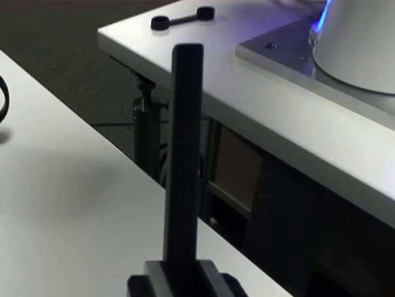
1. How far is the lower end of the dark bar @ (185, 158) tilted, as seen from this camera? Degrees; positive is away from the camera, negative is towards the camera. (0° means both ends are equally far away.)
-7
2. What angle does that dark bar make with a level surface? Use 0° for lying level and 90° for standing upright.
47°
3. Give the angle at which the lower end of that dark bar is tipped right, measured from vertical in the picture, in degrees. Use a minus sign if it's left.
-2
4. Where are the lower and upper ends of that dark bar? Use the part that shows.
(181, 264) and (189, 43)
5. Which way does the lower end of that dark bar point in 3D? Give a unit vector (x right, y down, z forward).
(-0.02, 0.99, -0.14)
